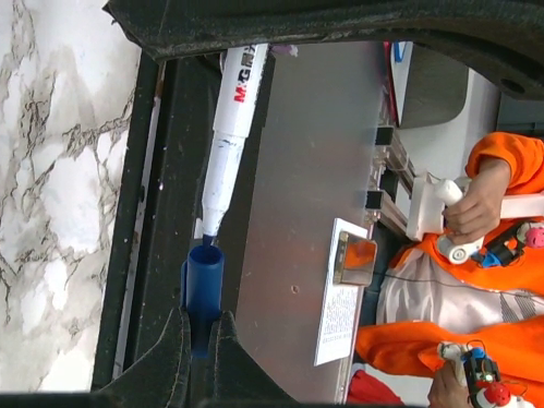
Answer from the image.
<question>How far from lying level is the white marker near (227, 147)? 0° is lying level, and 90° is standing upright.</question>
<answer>15 degrees</answer>
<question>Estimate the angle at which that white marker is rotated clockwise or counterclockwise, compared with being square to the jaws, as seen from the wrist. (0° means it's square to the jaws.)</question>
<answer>14 degrees clockwise</answer>
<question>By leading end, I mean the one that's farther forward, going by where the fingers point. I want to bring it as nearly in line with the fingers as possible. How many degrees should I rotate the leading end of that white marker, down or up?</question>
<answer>Turn it 62 degrees down</answer>
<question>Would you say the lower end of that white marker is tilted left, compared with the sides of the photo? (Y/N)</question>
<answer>Y</answer>
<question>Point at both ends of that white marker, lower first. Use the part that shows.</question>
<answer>(207, 243) and (251, 40)</answer>
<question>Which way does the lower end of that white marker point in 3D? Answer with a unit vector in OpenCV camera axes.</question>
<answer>[-0.25, 0.95, 0.20]</answer>
